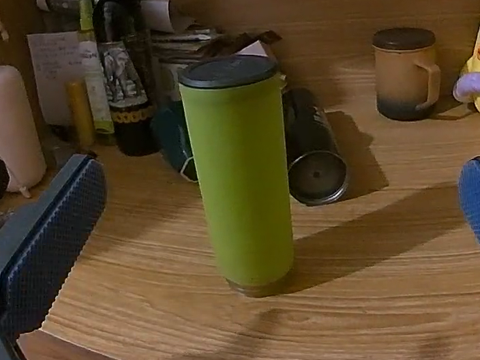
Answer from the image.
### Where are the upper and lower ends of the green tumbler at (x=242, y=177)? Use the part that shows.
(x=225, y=56) and (x=262, y=296)

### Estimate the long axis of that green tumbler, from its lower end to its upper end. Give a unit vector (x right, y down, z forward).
[-0.13, -0.84, -0.53]

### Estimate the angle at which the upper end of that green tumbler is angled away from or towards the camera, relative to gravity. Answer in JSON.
{"direction": "towards", "degrees": 1}

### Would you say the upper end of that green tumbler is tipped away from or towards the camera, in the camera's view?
Towards

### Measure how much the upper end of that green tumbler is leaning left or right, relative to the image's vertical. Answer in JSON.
{"direction": "left", "degrees": 9}

